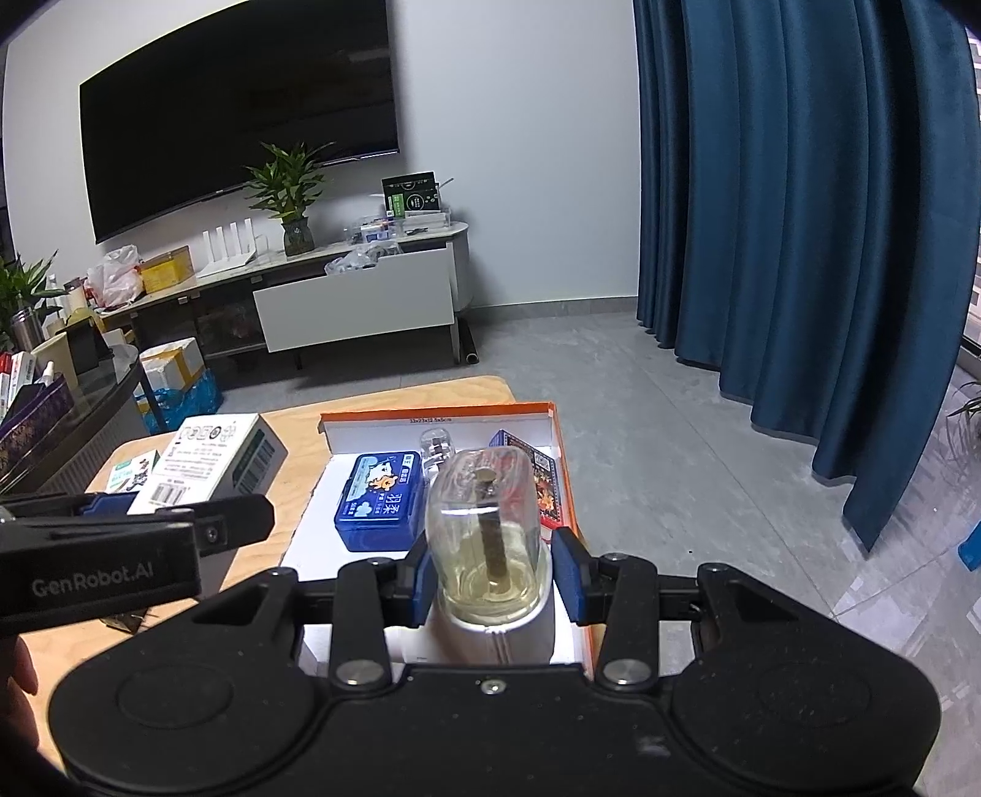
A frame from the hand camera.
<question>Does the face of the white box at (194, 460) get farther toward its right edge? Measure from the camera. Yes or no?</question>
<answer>No.</answer>
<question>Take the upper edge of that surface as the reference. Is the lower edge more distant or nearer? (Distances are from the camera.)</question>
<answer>Nearer.</answer>
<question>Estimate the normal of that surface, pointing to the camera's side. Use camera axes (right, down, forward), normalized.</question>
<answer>[-0.23, -0.70, -0.68]</answer>
